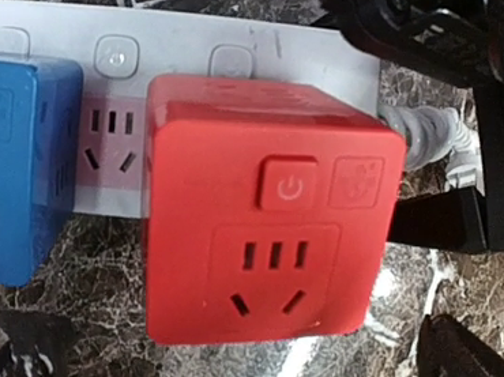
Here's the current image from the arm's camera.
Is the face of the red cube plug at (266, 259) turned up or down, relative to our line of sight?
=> Down.
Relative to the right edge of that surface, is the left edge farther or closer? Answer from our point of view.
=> Closer.
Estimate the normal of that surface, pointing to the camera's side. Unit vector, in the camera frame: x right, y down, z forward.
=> (0.18, 0.36, -0.91)
